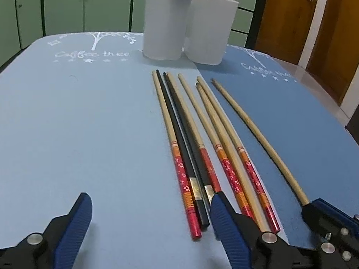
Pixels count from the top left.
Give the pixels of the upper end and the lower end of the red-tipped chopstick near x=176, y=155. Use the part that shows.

x=153, y=71 and x=197, y=239

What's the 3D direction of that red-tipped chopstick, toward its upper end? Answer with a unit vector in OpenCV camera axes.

x=-0.20, y=-0.65, z=0.73

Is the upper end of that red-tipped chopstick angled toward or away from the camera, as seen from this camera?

away from the camera

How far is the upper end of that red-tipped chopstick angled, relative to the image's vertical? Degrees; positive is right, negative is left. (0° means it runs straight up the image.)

-15

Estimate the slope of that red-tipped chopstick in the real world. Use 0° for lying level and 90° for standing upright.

1 degree

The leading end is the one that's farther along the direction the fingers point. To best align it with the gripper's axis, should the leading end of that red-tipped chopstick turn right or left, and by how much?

turn it right by 6 degrees

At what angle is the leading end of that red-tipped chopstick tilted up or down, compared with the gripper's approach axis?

up by 26 degrees

